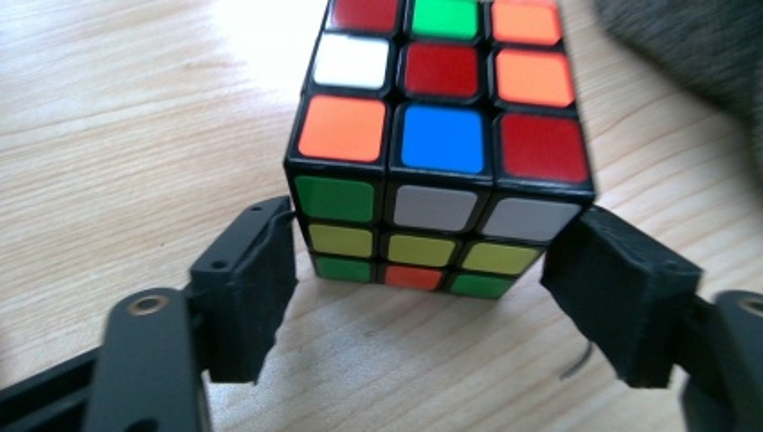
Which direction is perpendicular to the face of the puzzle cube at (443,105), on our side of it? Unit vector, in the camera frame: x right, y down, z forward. [0.02, -0.45, -0.89]
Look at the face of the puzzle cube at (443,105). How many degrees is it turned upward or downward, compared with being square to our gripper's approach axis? upward by 44 deg
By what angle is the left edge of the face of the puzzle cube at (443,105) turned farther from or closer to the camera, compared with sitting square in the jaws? closer to the camera by 1 deg
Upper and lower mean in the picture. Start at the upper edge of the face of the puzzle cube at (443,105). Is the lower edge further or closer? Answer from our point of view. closer
